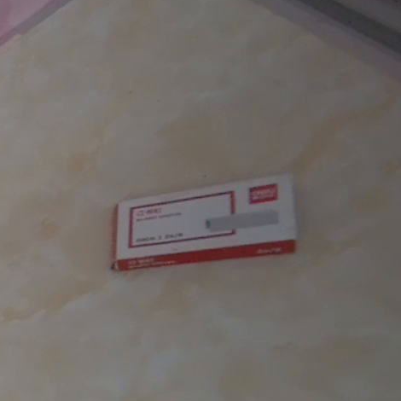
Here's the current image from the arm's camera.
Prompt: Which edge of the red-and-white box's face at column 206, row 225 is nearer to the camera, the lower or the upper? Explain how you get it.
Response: Normal (right, down, forward): (-0.08, -0.61, -0.79)
Result: The lower edge

